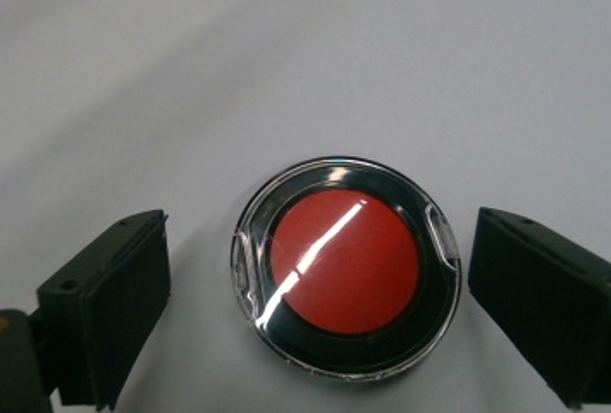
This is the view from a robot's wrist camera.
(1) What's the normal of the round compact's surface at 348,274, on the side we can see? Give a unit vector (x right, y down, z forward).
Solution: (0.09, -0.36, -0.93)
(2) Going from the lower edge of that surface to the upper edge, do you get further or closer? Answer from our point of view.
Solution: further
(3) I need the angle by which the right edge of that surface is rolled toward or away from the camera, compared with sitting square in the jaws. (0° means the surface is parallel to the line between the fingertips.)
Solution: 1° away
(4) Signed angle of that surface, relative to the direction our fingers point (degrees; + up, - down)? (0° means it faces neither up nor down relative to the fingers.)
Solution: 40
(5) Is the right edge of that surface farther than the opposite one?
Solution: yep
